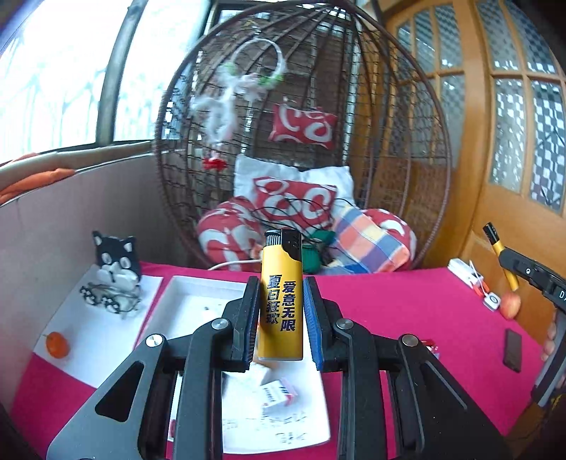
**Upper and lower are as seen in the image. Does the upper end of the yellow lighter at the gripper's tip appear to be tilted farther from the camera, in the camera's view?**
Yes

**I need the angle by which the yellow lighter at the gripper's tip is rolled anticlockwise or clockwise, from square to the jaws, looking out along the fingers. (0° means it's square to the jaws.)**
1° clockwise

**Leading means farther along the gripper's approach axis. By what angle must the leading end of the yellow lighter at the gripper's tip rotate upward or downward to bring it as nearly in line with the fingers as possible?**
Turn it 48° down

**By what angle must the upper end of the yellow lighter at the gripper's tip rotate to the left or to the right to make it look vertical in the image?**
Turn it 1° left

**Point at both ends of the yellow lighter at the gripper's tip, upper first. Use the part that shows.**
<282, 228> and <280, 360>

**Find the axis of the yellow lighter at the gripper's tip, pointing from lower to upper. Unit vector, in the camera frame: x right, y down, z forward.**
(0.01, -0.89, 0.46)

